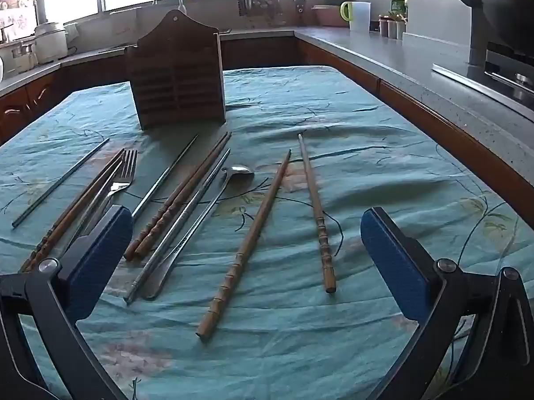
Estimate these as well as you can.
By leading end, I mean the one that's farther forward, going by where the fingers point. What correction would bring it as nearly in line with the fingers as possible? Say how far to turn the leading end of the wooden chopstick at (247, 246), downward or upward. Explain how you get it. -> Ends: upper (290, 149); lower (200, 339)
Axis, lower to upper (right, down, forward): [0.27, -0.62, 0.74]
Fingers: [-0.07, -0.50, 0.86]
Result: Turn it downward by 11°
